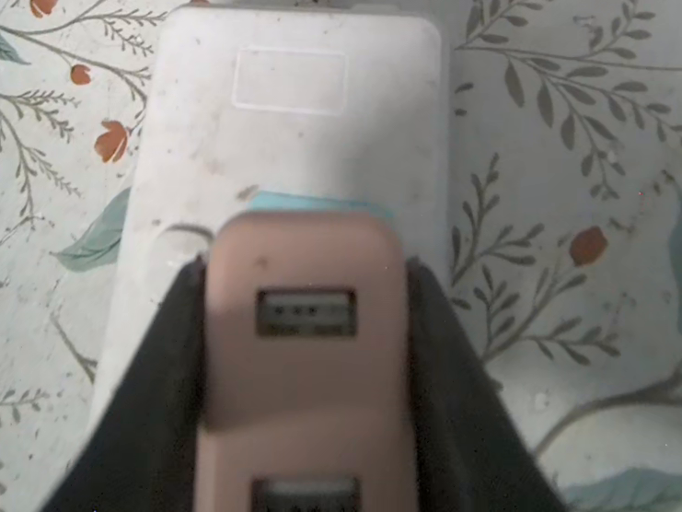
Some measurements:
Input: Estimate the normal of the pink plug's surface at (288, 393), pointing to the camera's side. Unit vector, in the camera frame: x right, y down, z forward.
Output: x=0.01, y=0.12, z=-0.99
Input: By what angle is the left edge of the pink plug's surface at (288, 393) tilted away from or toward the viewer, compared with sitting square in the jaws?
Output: 3 deg away from the viewer
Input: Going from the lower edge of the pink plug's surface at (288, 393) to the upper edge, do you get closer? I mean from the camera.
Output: Yes
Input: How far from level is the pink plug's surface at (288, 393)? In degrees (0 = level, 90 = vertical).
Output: 12 deg
